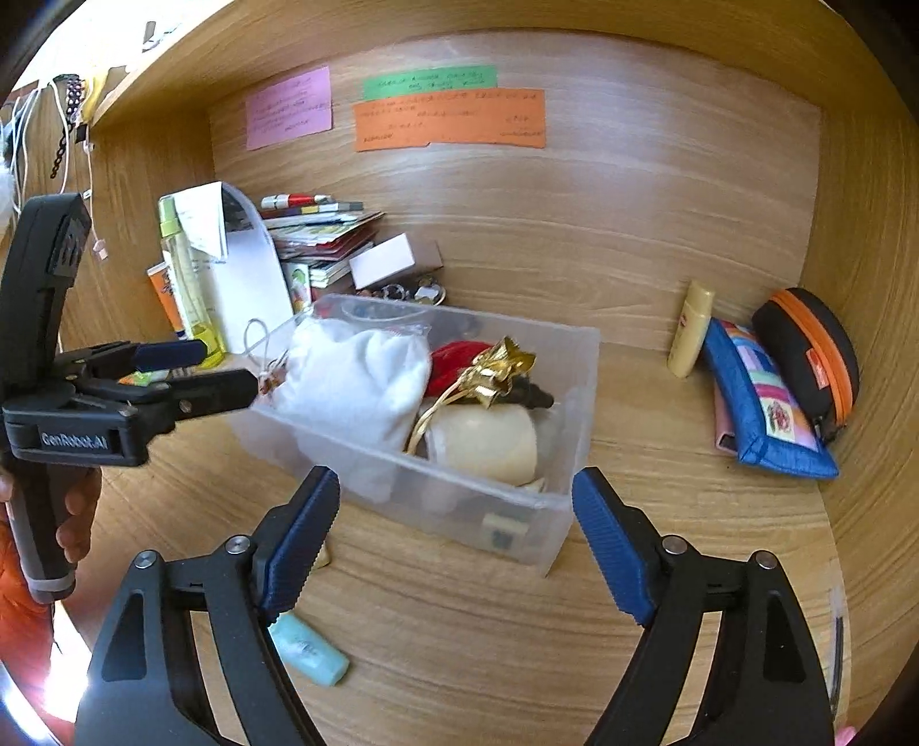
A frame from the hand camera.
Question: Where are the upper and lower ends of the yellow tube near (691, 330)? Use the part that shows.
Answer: (704, 284) and (674, 376)

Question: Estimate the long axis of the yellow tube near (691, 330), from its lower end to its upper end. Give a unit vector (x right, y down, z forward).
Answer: x=-0.03, y=-0.80, z=-0.60

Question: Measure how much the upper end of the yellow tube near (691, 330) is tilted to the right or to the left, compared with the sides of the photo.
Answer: right by 18 degrees

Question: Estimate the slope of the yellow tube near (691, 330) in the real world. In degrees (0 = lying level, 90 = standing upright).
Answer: 89 degrees

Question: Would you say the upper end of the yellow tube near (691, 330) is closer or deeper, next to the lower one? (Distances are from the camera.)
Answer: closer

